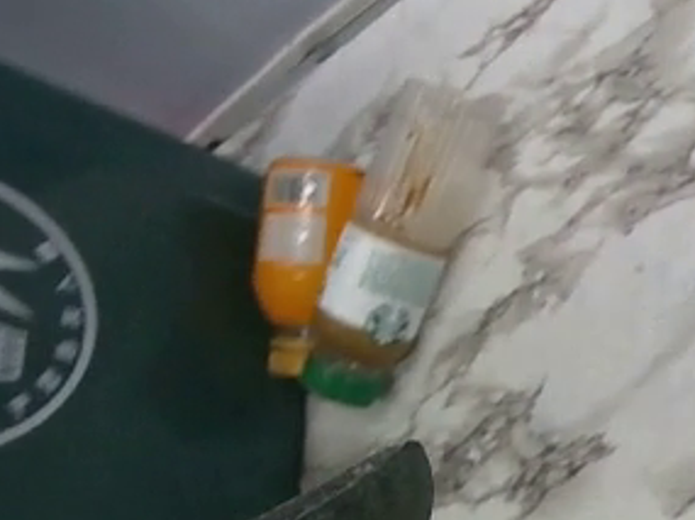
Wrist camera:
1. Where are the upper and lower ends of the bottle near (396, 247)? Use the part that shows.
(456, 94) and (335, 401)
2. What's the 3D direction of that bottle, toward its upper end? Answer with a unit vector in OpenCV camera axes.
(0.35, -0.93, -0.14)
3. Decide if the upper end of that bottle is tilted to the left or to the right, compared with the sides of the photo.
right
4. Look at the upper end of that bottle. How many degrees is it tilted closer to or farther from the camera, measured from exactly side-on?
7° closer
